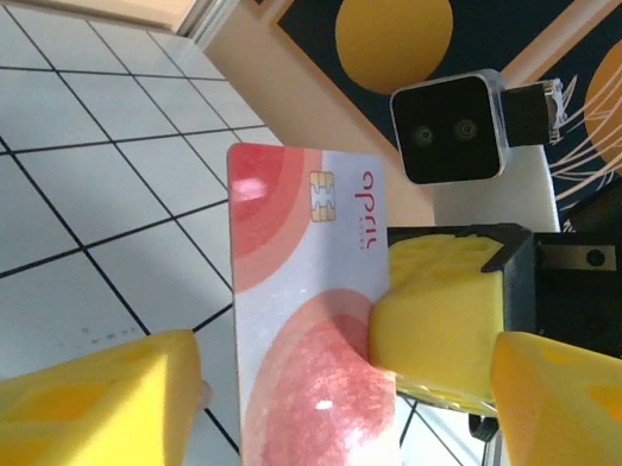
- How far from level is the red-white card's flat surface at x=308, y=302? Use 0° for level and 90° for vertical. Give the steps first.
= Normal (right, down, forward): [0.68, 0.01, -0.74]
Up: [0.62, -0.61, -0.49]
Result: 39 deg
